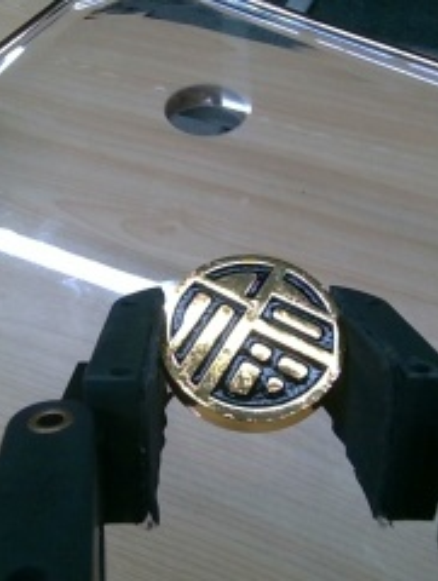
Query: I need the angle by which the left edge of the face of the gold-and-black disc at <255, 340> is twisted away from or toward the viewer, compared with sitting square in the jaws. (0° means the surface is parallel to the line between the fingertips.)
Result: 3° away from the viewer
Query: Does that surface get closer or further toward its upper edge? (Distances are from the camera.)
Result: Further
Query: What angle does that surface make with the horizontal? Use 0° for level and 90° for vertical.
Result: 5°
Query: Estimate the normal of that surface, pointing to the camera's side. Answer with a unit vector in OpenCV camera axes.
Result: [-0.02, -0.52, -0.86]
